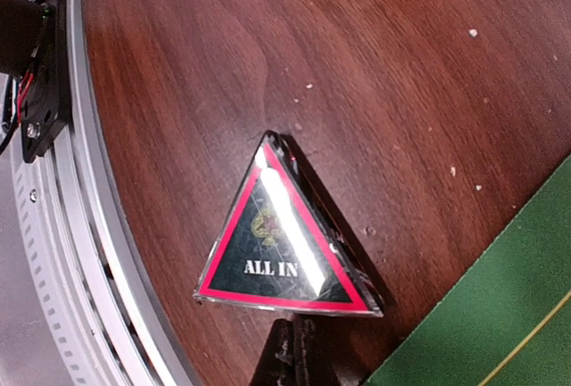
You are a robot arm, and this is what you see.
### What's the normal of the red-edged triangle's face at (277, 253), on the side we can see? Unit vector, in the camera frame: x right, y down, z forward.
x=-0.34, y=0.02, z=-0.94

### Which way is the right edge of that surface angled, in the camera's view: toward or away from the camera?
toward the camera

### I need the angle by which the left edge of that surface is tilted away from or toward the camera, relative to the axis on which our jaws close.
away from the camera by 18 degrees

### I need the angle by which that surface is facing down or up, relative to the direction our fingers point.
up by 27 degrees

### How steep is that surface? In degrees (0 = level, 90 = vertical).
1 degree

